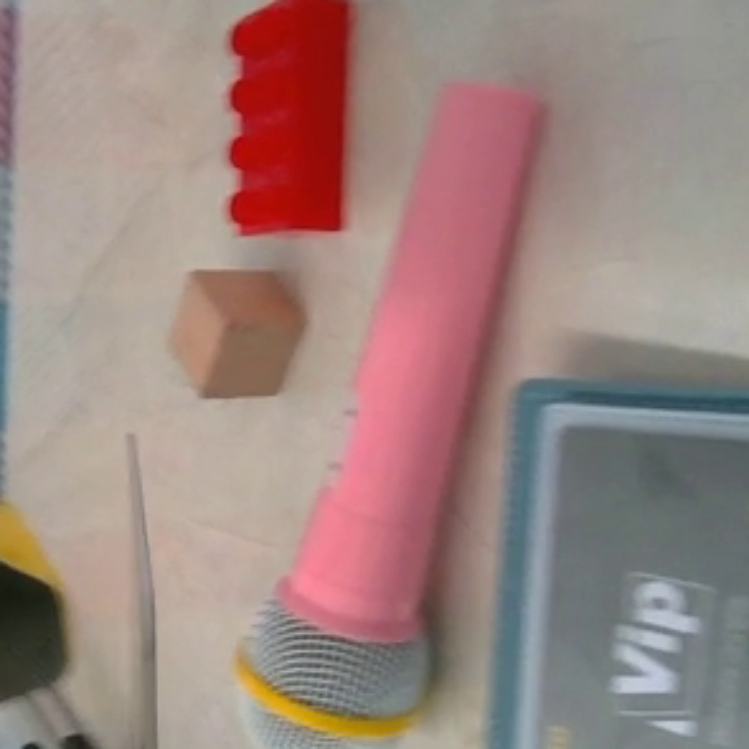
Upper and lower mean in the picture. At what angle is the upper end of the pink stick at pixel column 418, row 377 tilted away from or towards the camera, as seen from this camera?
towards the camera by 7 deg

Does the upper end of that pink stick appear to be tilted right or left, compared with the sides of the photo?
right

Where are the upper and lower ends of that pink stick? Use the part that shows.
column 503, row 88 and column 340, row 635

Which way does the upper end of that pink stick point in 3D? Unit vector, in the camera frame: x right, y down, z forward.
[0.26, -0.96, -0.12]

